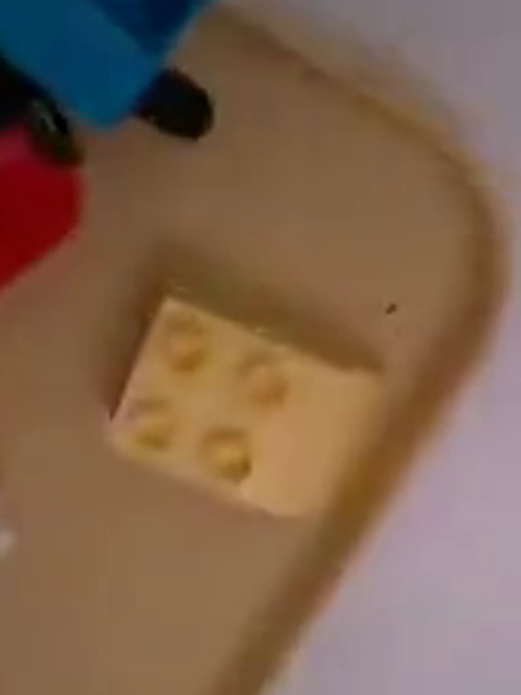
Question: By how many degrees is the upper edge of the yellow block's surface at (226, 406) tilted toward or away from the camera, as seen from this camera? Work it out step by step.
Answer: Normal (right, down, forward): [0.00, 0.25, -0.97]
Result: 17° toward.

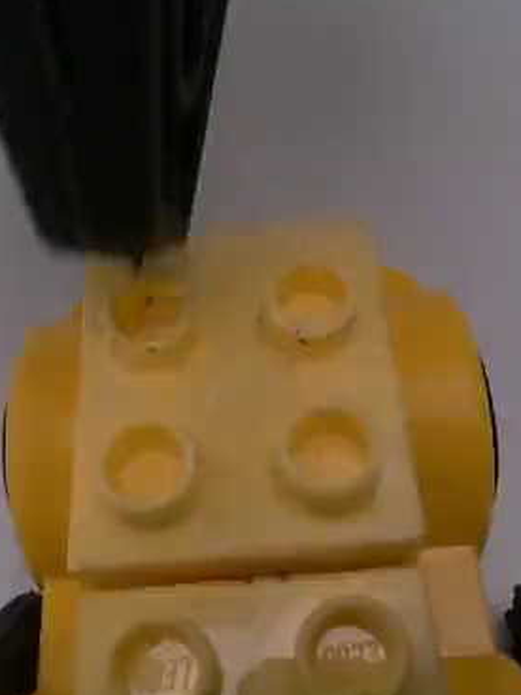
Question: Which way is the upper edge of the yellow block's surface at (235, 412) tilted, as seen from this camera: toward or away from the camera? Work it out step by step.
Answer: Normal (right, down, forward): [-0.06, -0.46, -0.89]
Result: Away.

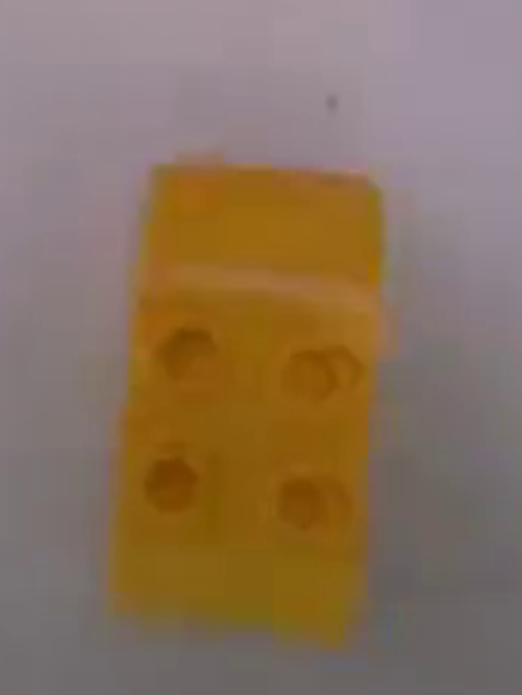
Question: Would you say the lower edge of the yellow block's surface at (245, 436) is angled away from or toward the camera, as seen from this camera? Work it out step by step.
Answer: Normal (right, down, forward): [0.03, 0.24, -0.97]
Result: Away.

